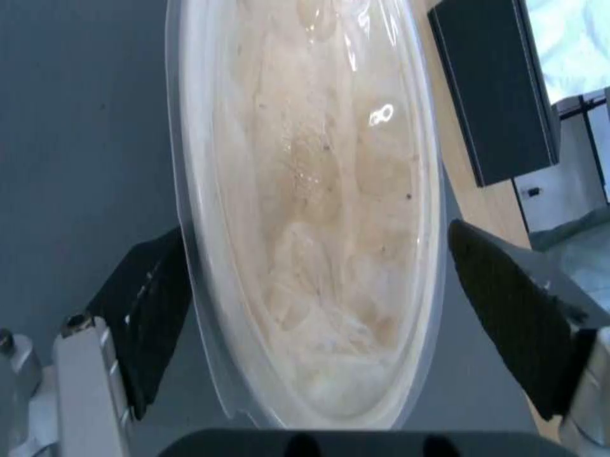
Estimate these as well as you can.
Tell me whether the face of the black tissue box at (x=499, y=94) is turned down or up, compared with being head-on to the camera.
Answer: Down
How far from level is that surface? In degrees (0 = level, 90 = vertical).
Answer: 85 degrees
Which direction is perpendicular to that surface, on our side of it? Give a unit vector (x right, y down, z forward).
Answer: x=-0.53, y=0.47, z=-0.71
